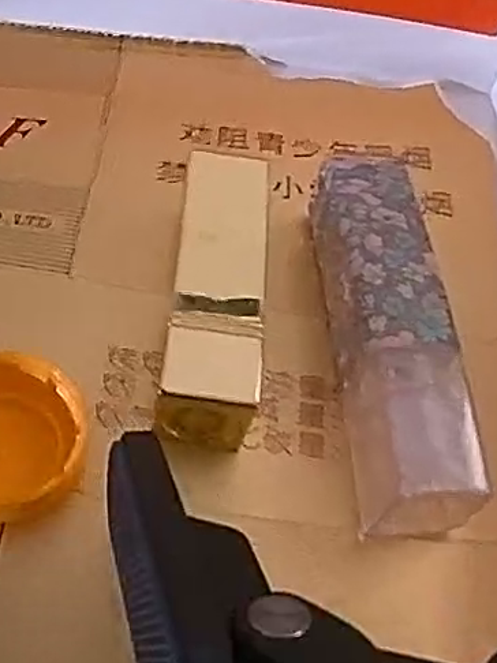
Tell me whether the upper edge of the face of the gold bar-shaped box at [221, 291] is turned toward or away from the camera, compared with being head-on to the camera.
Away.

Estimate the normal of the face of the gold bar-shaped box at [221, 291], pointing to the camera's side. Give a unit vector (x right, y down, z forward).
x=0.16, y=-0.54, z=-0.82

